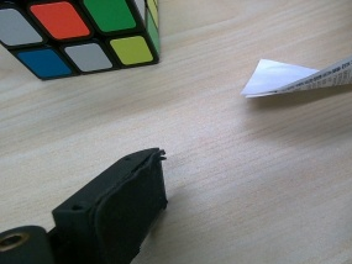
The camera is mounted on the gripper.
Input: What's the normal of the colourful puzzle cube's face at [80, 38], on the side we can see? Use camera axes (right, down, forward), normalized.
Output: x=0.04, y=0.85, z=-0.53
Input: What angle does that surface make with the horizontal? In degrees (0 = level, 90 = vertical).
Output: 90°
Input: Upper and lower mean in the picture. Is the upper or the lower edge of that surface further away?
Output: the lower edge
